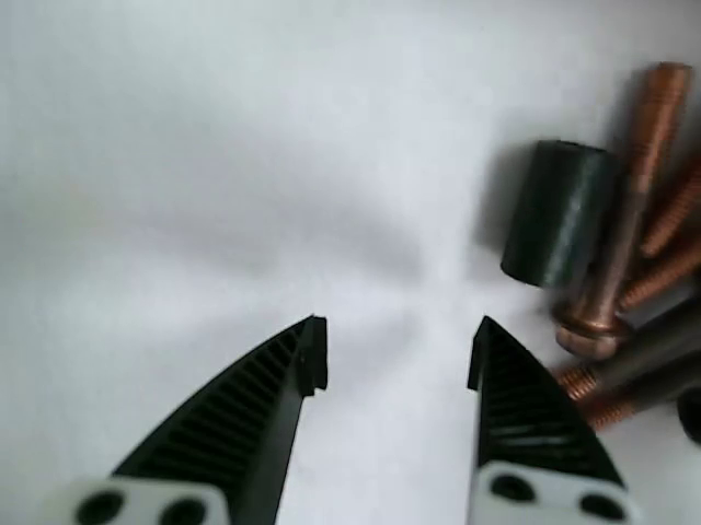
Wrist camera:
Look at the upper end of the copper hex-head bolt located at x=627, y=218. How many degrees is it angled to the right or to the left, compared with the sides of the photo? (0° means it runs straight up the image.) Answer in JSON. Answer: {"direction": "right", "degrees": 17}
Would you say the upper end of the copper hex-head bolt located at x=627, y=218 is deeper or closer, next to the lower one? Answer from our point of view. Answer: Closer
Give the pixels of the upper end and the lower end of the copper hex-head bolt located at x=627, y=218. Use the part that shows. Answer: x=674, y=63 and x=583, y=356
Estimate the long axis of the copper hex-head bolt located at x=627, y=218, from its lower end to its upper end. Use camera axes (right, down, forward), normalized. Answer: x=0.10, y=-0.93, z=-0.36
